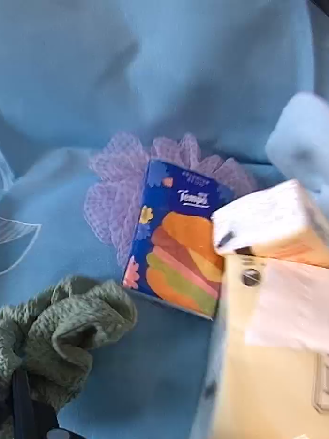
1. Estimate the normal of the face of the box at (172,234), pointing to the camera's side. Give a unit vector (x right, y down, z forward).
[0.14, -0.30, -0.94]
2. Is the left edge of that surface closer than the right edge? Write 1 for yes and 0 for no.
1
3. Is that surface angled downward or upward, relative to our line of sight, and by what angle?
up by 15 deg
